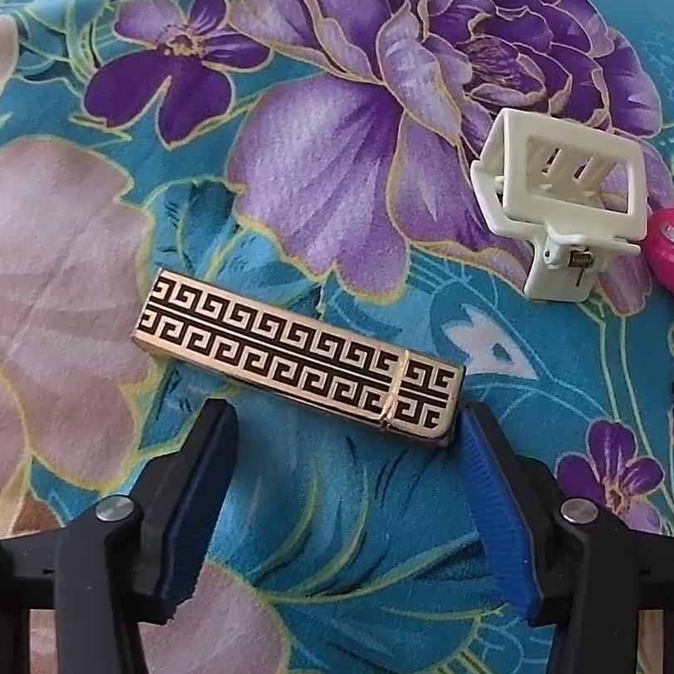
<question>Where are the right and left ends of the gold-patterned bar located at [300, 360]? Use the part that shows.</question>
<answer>[460, 412] and [144, 301]</answer>
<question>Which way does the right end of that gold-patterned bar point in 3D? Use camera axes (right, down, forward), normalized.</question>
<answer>[0.95, 0.32, -0.03]</answer>
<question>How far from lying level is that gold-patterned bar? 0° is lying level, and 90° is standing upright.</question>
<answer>2°.</answer>
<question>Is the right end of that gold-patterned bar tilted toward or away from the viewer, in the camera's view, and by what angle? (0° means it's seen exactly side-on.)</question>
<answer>5° toward.</answer>
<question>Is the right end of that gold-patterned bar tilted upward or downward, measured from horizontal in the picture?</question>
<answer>Down.</answer>
